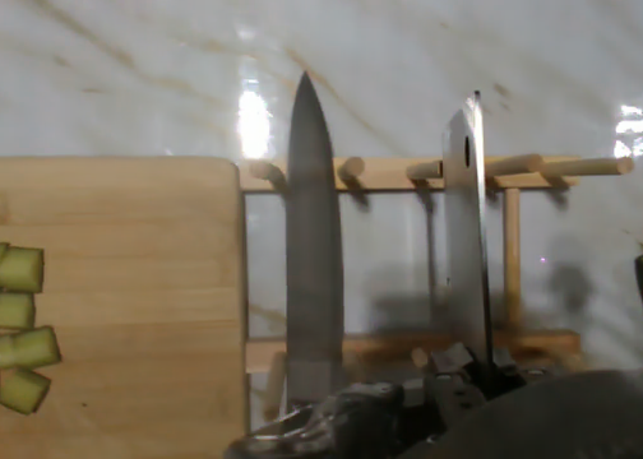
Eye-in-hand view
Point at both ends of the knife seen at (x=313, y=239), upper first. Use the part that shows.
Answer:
(x=308, y=73) and (x=319, y=406)
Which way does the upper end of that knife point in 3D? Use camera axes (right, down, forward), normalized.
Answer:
x=-0.03, y=-1.00, z=-0.07
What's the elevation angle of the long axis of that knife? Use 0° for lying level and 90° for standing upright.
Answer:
2°
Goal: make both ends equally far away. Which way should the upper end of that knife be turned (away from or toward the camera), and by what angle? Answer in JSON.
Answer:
{"turn": "away", "degrees": 5}
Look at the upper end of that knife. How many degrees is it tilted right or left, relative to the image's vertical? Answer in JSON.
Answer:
{"direction": "left", "degrees": 2}
